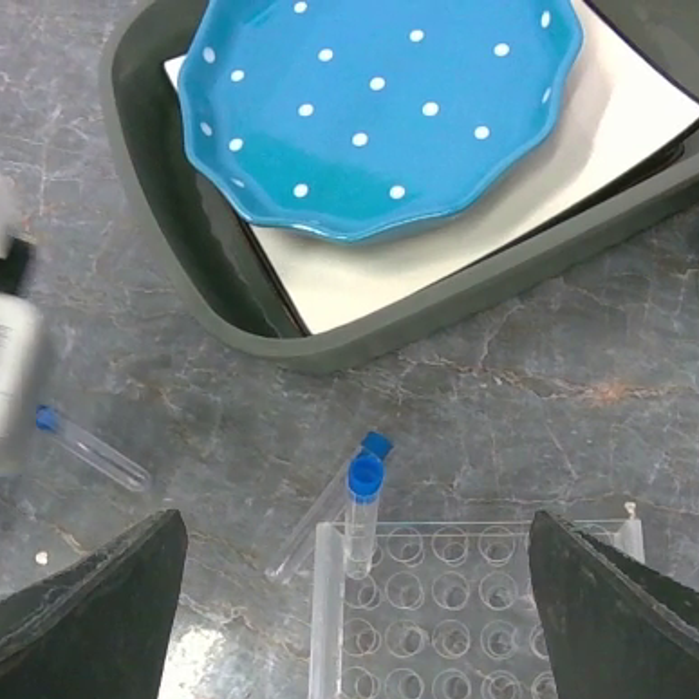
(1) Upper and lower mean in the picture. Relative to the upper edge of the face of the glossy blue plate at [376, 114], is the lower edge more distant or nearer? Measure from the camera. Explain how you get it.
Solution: Normal (right, down, forward): (-0.24, -0.37, -0.90)
Result: nearer
